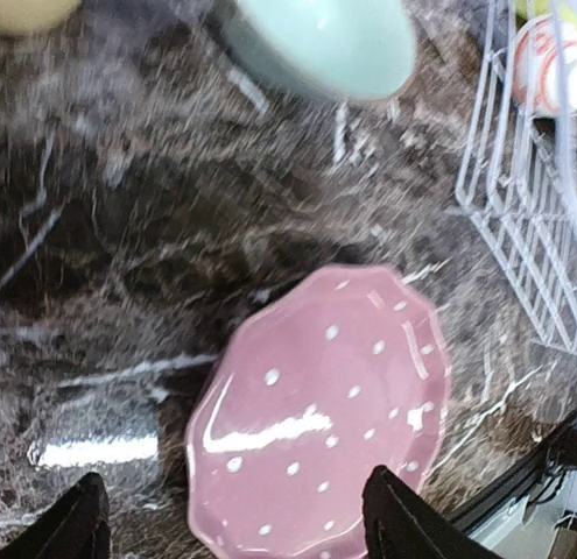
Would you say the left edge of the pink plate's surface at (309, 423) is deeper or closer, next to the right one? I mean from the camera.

Closer.

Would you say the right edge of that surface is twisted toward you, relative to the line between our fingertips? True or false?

False.

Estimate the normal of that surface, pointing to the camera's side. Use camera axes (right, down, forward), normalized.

(0.56, 0.02, -0.83)

